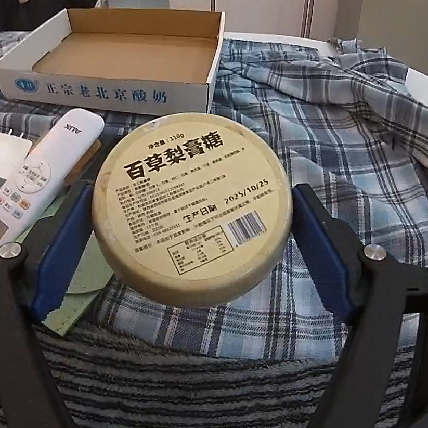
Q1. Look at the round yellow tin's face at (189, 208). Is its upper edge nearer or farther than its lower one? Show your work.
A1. Normal (right, down, forward): (0.04, -0.36, -0.93)
Result: Farther

